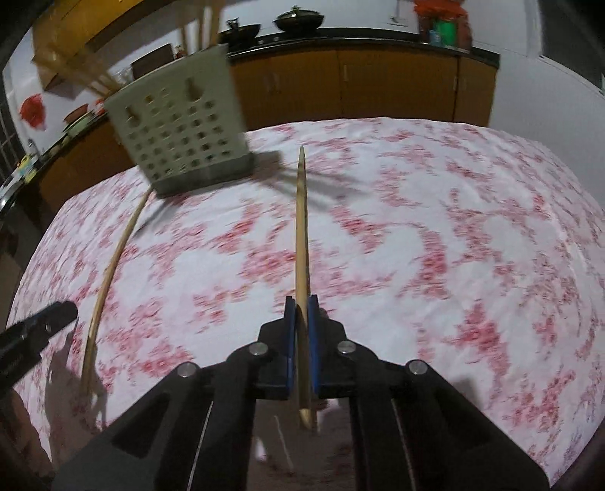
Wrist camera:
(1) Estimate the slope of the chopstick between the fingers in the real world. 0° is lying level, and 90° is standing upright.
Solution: 2 degrees
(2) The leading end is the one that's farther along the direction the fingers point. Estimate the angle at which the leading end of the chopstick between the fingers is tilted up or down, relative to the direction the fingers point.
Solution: 34 degrees up
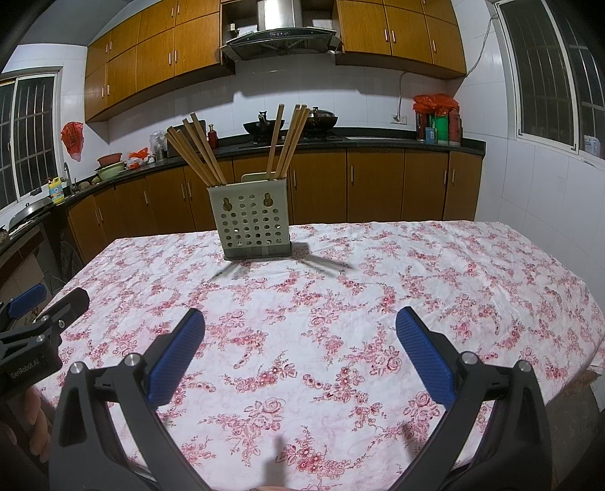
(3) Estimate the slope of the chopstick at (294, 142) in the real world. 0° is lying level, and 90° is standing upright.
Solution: 65 degrees
